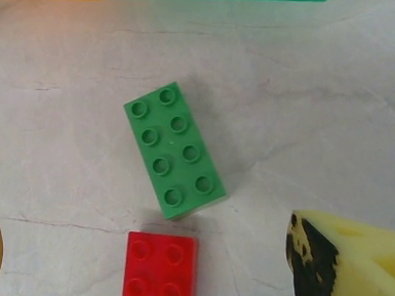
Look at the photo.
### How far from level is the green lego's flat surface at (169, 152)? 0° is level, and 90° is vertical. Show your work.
Normal (right, down, forward): x=-0.16, y=-0.19, z=-0.97
Up: x=-0.14, y=-0.19, z=-0.97
Result: 1 deg

